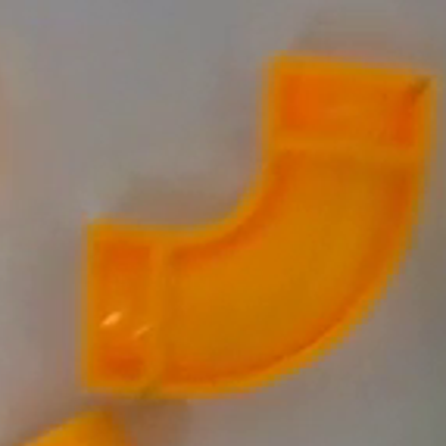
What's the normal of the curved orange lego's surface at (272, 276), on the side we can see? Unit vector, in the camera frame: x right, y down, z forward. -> (-0.05, 0.02, -1.00)
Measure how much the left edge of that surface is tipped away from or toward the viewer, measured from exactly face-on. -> 1° away from the viewer
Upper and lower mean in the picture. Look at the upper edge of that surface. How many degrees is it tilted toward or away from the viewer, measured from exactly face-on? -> 3° toward the viewer
